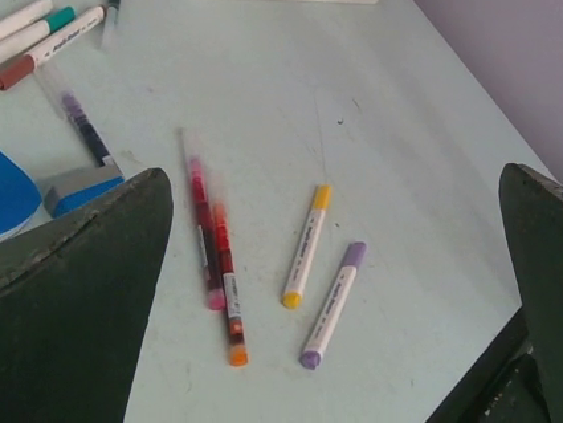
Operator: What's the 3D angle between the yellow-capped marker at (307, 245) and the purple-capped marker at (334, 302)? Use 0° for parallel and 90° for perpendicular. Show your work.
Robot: Ends: lower (288, 308); upper (325, 184)
Axis, upper to lower (right, down, forward): x=-0.25, y=0.68, z=-0.69
Other ends: upper (360, 241); lower (307, 368)
Other axis, lower to upper: x=0.37, y=-0.58, z=0.72
Result: 9 degrees
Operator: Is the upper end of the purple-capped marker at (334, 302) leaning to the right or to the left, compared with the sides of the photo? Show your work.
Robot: Ends: upper (360, 241); lower (307, 368)
Result: Right
